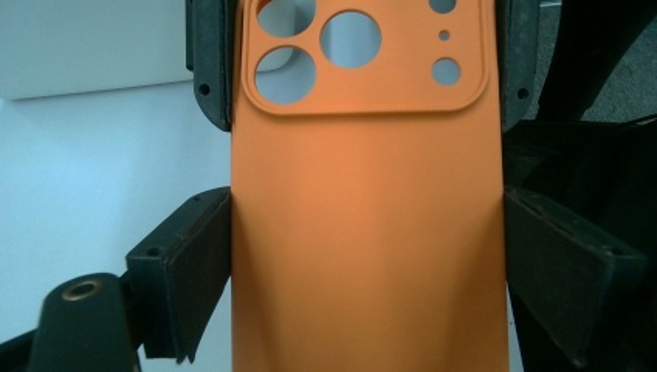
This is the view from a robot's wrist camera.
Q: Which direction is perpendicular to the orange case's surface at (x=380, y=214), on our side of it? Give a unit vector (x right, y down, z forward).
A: [-0.01, -0.07, -1.00]
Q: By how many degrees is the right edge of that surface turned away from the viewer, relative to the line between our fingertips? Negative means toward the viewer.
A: -1
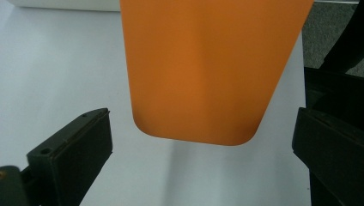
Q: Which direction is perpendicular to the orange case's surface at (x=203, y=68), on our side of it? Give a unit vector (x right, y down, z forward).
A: [-0.10, 0.59, -0.80]
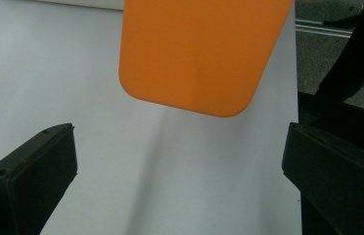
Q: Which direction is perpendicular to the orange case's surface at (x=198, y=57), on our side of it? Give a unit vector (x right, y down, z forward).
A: [-0.03, 0.43, -0.90]
